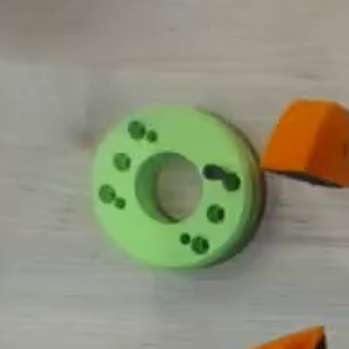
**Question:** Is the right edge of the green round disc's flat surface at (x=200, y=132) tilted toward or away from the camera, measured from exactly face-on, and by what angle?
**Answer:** 25 degrees toward

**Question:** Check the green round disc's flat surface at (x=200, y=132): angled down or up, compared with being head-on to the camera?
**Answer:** up

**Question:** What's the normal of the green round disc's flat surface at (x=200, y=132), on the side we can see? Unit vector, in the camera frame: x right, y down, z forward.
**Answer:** [-0.45, -0.08, -0.89]

